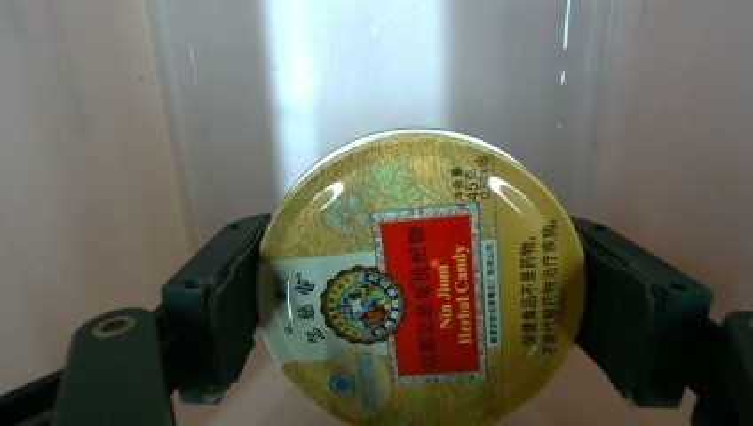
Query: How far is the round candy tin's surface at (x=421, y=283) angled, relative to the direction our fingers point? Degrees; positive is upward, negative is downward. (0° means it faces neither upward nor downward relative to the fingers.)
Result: 5
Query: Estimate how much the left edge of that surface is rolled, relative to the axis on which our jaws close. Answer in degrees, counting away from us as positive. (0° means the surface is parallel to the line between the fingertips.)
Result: 2
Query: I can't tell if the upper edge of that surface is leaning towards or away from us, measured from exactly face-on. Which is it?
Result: Towards.
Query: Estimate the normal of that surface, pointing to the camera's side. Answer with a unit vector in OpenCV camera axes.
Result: (-0.03, 0.23, -0.97)
